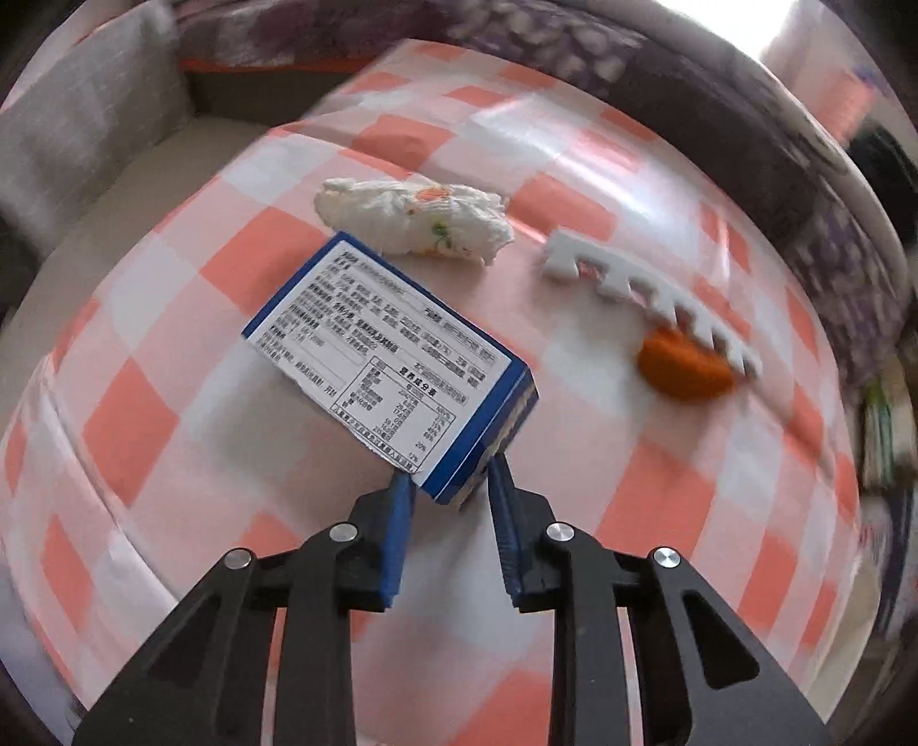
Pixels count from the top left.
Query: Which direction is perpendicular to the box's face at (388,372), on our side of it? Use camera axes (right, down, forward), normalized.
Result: x=0.13, y=-0.27, z=-0.96
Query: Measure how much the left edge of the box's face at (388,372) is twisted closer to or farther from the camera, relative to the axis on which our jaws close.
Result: 5° closer.
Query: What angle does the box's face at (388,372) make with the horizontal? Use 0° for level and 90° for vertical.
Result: 5°.
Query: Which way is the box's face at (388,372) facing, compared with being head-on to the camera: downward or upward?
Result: Up.
